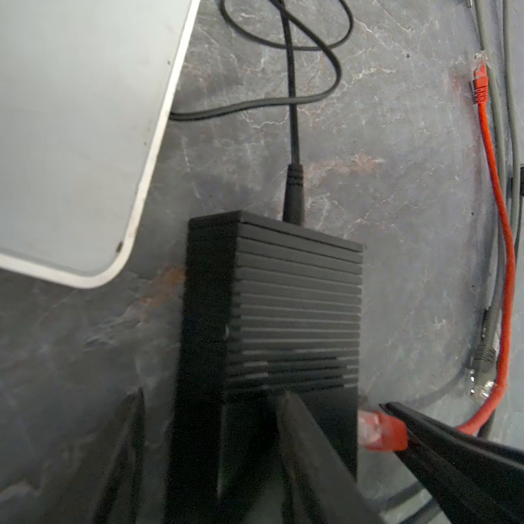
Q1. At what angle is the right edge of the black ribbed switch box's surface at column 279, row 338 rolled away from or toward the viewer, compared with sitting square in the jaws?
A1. Away from the viewer by 32°.

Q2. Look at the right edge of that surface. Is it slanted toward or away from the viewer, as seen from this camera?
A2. Away from the viewer.

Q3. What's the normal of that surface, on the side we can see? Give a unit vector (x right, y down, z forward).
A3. [0.68, -0.04, -0.73]

